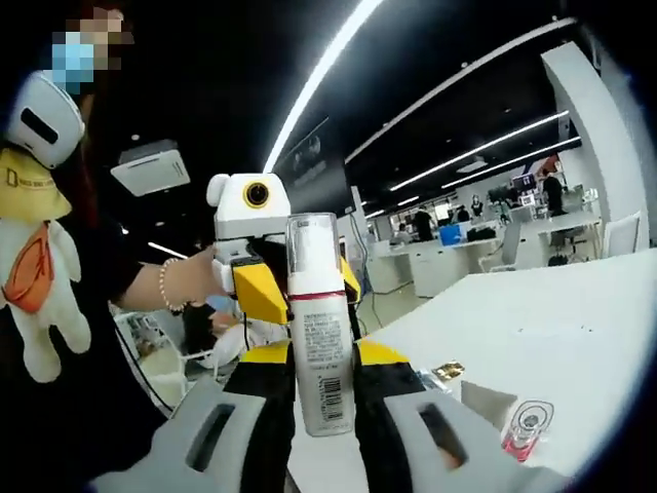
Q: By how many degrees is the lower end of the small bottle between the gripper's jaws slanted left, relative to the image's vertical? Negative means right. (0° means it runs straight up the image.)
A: -6
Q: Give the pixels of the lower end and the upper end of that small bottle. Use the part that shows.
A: (332, 435) and (309, 214)
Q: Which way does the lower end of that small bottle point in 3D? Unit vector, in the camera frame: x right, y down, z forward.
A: (0.11, 0.93, -0.35)
